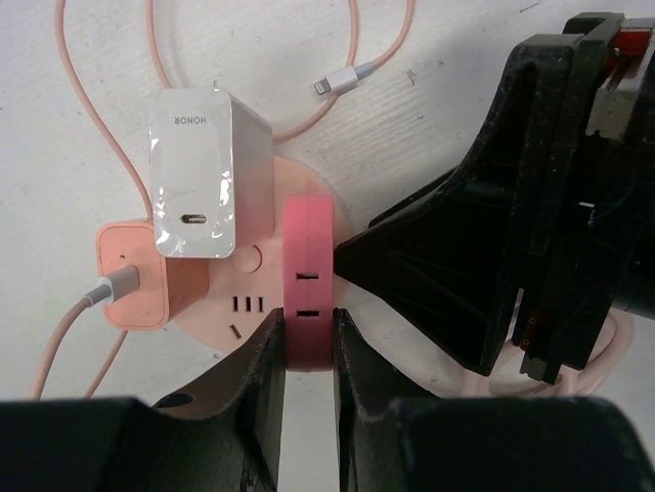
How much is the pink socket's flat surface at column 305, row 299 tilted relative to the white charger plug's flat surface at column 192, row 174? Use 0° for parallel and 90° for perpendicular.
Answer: 6 degrees
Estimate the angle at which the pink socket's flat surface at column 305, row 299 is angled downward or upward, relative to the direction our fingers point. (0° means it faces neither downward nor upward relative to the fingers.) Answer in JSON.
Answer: {"direction": "up", "degrees": 39}
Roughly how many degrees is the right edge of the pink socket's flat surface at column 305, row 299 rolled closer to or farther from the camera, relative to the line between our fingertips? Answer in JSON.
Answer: {"direction": "farther", "degrees": 1}
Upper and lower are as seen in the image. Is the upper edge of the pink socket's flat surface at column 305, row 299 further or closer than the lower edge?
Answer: Closer
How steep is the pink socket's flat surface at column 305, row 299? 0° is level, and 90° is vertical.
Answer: 6 degrees
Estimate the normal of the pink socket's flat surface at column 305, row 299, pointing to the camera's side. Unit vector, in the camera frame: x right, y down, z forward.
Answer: [0.02, 0.15, -0.99]
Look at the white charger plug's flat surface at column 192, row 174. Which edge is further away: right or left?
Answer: The left edge
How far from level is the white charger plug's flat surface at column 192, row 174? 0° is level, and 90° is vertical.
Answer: 0 degrees
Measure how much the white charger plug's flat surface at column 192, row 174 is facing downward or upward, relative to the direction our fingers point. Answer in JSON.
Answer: {"direction": "up", "degrees": 40}
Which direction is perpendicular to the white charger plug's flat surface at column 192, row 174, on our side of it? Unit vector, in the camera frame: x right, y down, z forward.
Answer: [-0.09, 0.14, -0.99]
